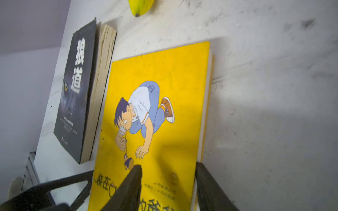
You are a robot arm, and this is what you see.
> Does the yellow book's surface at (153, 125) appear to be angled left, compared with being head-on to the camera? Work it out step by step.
Normal (right, down, forward): (-0.53, -0.11, -0.84)
Result: yes
